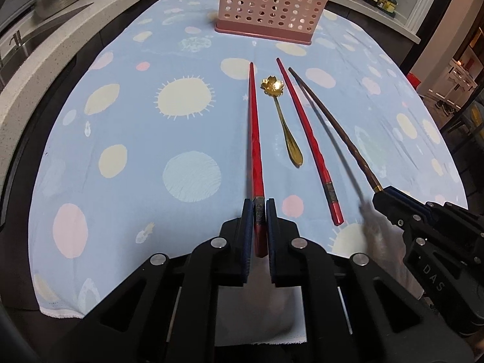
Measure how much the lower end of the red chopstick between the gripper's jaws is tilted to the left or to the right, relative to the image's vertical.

right by 3°

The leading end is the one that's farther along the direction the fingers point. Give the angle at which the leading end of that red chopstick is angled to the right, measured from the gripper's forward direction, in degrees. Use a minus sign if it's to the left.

-3

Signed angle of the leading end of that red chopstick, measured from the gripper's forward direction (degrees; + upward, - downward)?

33

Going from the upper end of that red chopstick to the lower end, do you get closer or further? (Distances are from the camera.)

closer

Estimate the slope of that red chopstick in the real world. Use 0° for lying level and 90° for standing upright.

10°

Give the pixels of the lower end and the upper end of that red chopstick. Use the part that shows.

[262, 257] and [250, 62]

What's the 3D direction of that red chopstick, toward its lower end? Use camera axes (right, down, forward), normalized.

[0.00, 0.84, -0.54]

